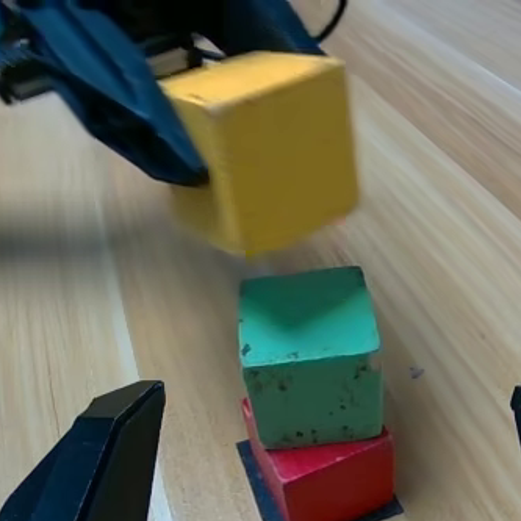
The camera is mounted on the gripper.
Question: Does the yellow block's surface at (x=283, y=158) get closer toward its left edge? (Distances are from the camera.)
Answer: yes

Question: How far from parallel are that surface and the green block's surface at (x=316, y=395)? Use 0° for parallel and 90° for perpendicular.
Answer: 30°

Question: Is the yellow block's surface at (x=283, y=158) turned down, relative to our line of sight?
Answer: yes

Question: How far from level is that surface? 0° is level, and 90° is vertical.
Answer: 78°

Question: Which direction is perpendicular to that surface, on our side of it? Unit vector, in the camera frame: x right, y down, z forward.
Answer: (0.46, 0.28, -0.84)

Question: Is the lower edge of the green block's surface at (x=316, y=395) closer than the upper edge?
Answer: no

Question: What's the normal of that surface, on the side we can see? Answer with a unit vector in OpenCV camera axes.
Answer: (0.03, 0.57, -0.82)

